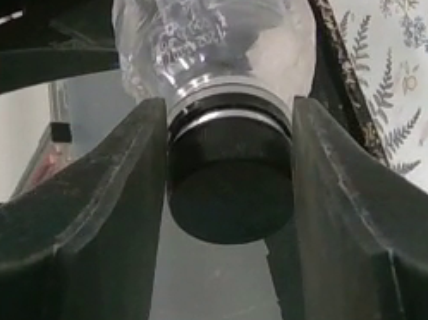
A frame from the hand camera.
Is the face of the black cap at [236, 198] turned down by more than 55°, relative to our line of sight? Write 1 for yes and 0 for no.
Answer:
0
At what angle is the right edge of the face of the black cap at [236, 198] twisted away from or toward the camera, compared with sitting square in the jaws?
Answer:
0°
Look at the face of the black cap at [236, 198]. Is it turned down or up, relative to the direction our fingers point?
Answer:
up
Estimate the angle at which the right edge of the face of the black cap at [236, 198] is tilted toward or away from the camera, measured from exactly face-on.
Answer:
0°
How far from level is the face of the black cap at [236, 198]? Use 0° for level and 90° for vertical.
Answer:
69°
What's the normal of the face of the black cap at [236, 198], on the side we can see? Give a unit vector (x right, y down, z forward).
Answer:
x=-0.03, y=0.69, z=-0.73
